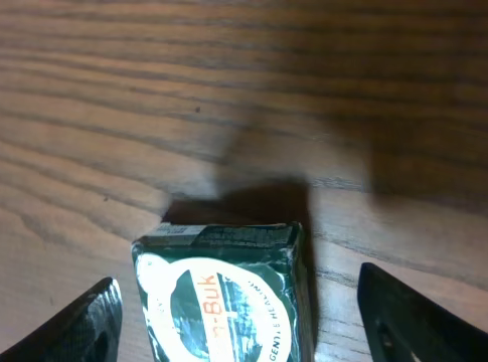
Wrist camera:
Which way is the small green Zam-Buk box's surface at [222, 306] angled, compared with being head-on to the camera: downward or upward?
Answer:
Down
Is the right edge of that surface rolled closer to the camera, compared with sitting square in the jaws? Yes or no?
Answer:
Yes
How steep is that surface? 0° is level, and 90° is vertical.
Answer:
2 degrees
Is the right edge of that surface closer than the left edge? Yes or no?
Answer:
Yes
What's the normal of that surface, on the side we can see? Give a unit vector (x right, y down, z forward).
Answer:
(-0.23, 0.23, -0.94)
